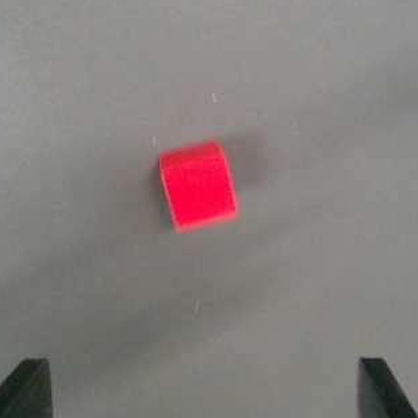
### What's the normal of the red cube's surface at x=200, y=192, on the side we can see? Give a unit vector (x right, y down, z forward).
(0.11, 0.33, -0.94)

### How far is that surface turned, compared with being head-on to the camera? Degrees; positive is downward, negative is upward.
17

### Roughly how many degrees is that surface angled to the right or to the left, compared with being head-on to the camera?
to the right by 6 deg

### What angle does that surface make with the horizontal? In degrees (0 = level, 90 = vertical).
1 deg

